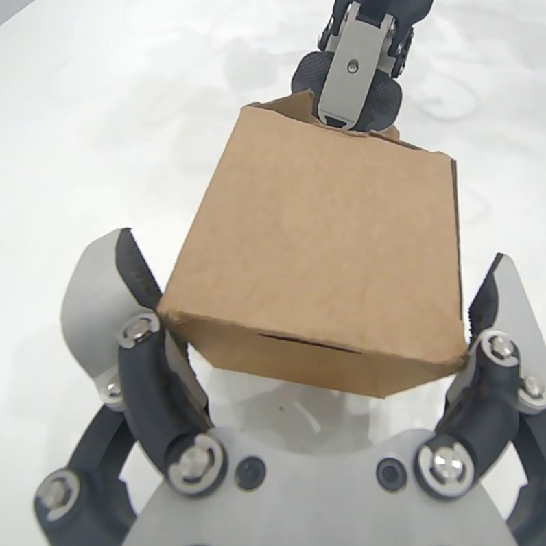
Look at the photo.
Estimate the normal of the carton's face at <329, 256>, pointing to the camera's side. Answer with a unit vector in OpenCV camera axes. (0.00, -0.38, -0.93)
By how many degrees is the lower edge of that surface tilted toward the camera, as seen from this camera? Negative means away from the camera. 25
